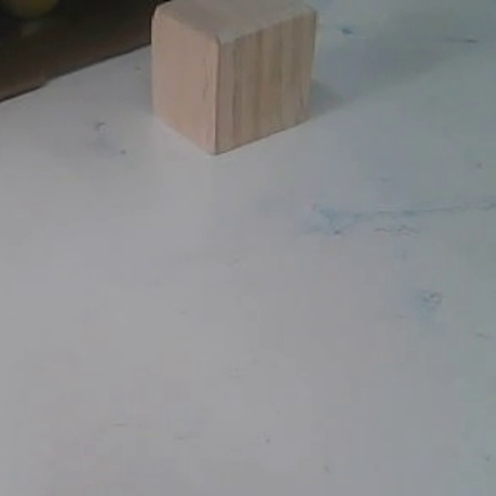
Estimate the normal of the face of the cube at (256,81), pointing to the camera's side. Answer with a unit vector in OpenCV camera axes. (0.59, 0.50, -0.64)
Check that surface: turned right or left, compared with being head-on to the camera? Right.
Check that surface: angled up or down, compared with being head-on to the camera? Down.
